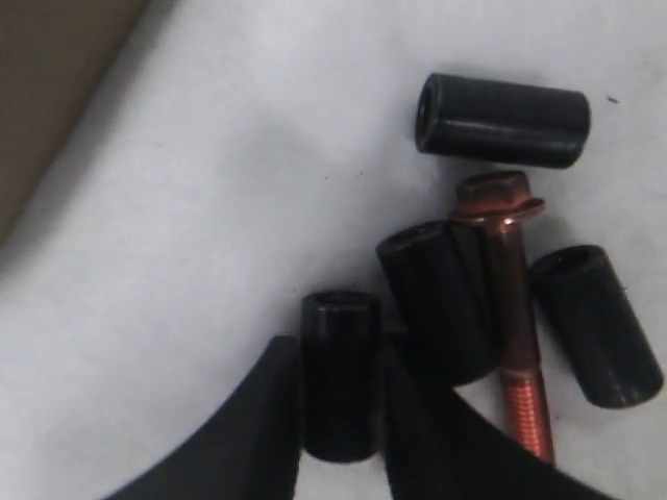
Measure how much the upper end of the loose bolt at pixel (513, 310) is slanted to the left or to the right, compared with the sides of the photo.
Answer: to the left by 8 degrees
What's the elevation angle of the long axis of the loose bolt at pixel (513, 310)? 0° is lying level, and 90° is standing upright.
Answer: 4 degrees
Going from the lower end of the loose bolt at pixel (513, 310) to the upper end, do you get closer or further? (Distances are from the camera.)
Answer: closer
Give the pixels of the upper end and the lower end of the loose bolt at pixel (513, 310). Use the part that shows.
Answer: (494, 172) and (534, 464)
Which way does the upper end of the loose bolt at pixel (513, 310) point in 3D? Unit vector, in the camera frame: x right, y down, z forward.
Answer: x=-0.18, y=-0.96, z=-0.20
